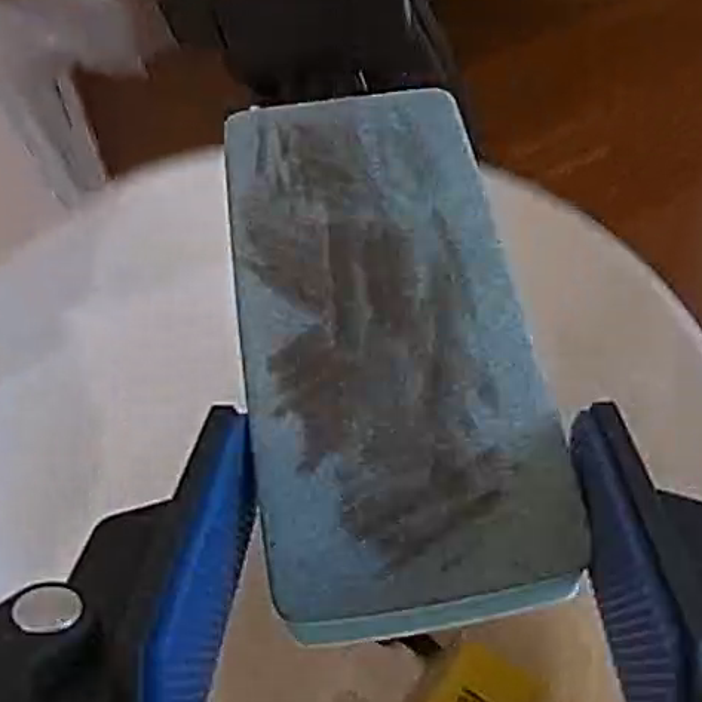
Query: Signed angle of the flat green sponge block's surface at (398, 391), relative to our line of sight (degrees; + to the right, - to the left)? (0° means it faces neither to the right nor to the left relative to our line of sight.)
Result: -3
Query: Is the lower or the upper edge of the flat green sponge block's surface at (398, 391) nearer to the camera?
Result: the lower edge
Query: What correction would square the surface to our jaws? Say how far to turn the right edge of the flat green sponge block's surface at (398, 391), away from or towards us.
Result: turn it away from us by 2°
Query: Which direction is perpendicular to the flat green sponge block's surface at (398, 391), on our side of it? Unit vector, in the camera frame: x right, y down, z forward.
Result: (-0.08, -0.48, -0.88)
